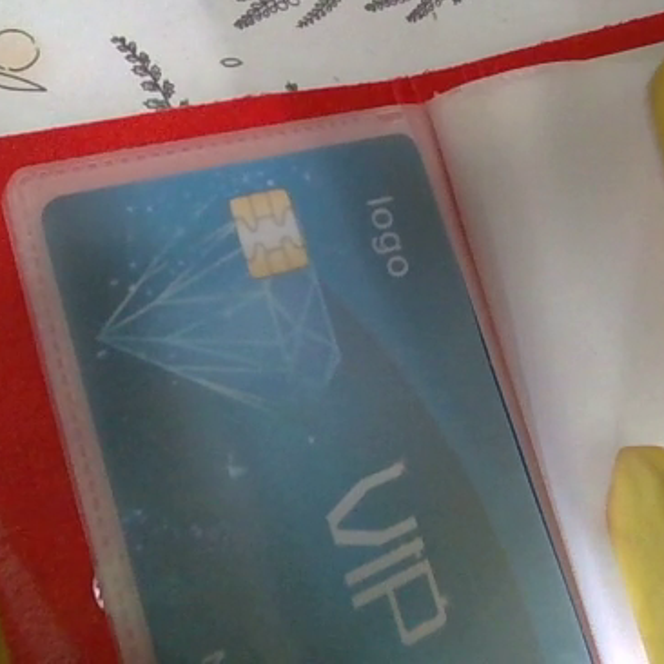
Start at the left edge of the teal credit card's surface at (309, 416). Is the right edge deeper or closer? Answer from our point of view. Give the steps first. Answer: Normal (right, down, forward): [0.32, -0.11, -0.94]
Result: deeper
